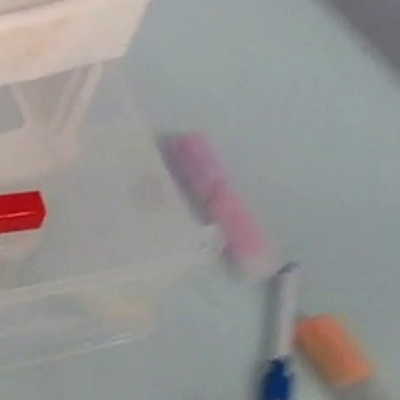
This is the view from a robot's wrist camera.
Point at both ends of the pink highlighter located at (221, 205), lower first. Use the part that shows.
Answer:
(266, 279) and (177, 132)
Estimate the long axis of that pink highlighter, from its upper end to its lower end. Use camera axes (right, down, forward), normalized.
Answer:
x=0.44, y=0.78, z=-0.45
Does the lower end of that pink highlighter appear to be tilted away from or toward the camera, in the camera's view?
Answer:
Toward the camera.
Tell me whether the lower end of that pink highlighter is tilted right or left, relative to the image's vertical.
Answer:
Right.
